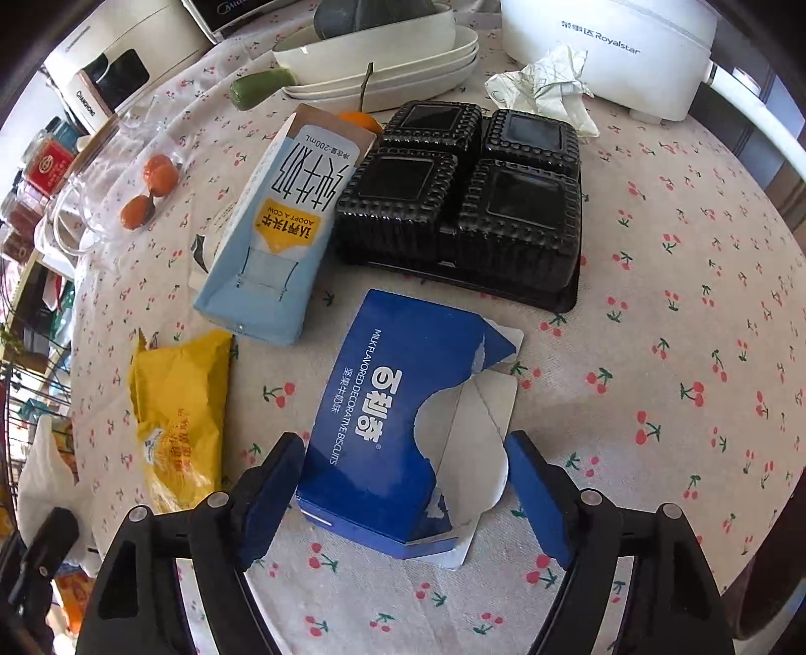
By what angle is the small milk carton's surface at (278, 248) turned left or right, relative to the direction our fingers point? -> right by 26 degrees
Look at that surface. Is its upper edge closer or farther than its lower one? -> farther
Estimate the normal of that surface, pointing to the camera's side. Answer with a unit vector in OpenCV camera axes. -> (0.42, -0.11, -0.90)
